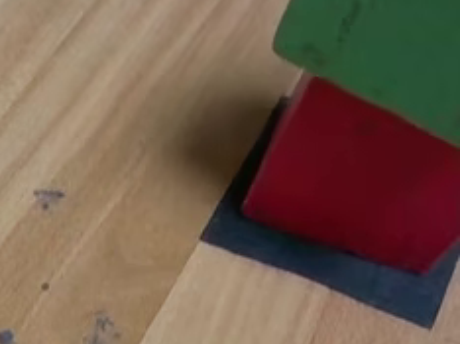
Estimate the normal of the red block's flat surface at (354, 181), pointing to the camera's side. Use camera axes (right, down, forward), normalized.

[-0.20, 0.60, -0.77]

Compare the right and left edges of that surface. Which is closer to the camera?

Right

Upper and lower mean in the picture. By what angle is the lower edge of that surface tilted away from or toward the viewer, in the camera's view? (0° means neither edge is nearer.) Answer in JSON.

{"direction": "away", "degrees": 38}

